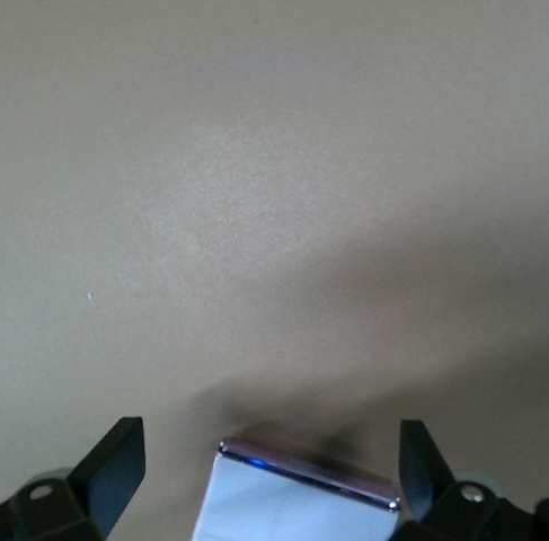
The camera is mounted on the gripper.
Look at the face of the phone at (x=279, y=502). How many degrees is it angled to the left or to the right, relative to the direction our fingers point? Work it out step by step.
Normal (right, down, forward): (-0.17, 0.02, -0.98)
Fingers: (0.06, -0.11, 0.99)
Result: To the left by 6 degrees

